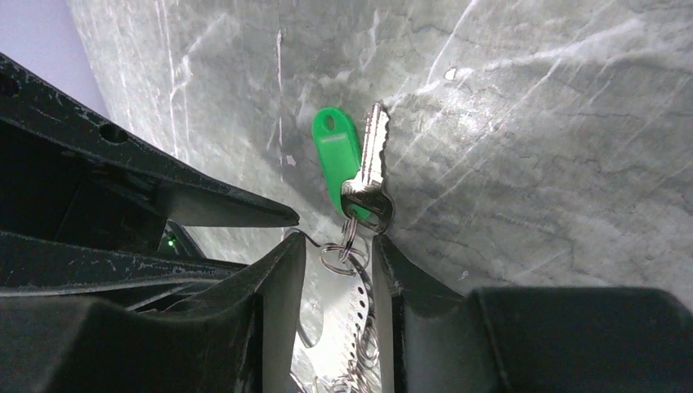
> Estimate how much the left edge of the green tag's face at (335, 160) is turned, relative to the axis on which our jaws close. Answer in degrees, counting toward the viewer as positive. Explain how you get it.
Normal (right, down, forward): (-0.63, 0.44, -0.64)
Line between the fingertips: (1.00, 0.00, -0.02)
Result: -38
